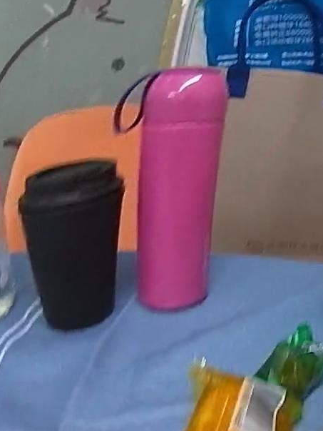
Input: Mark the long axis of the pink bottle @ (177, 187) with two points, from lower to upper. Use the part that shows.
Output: (170, 310) and (196, 67)
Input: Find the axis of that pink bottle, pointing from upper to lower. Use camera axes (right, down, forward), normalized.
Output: x=-0.01, y=0.96, z=0.28
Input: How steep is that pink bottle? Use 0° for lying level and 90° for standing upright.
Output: 87 degrees
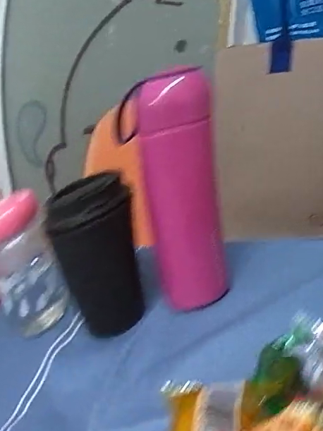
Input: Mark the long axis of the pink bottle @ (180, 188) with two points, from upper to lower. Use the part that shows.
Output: (173, 69) and (202, 306)
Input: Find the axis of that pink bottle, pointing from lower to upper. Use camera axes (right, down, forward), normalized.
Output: x=-0.22, y=-0.93, z=-0.30
